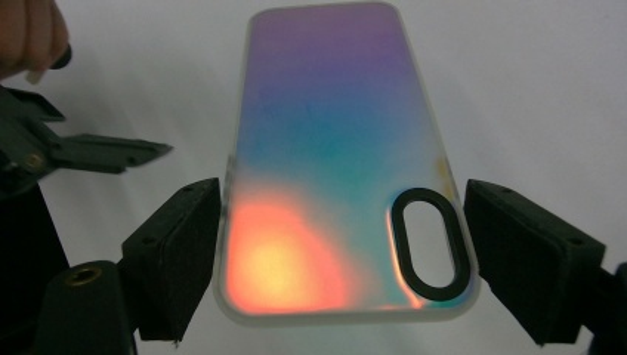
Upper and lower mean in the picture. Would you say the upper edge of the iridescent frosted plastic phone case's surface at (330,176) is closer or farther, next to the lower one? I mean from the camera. farther
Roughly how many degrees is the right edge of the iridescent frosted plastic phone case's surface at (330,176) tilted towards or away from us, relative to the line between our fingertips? 1 degree towards us
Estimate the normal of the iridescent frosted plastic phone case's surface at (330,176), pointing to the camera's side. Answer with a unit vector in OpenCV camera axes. [-0.01, -0.52, -0.86]
